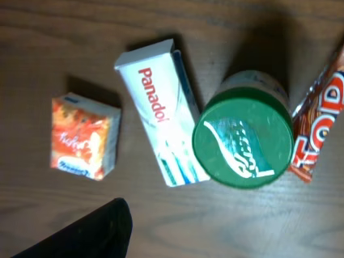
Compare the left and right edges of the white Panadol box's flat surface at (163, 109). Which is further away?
the left edge
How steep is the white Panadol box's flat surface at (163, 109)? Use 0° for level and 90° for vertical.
4 deg
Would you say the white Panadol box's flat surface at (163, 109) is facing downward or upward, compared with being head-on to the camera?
downward
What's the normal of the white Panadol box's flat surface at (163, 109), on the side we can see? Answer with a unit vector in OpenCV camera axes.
[-0.28, 0.42, -0.87]
